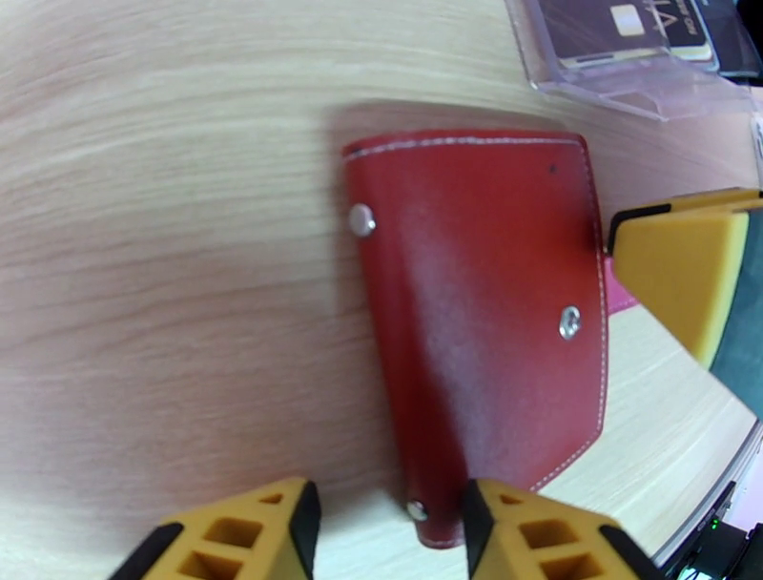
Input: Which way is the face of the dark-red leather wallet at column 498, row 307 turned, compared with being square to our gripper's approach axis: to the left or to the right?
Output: right
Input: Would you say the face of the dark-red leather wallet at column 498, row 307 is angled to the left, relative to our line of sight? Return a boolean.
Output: false
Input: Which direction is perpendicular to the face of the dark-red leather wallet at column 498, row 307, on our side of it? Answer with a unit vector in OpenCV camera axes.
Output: [0.42, 0.06, -0.91]
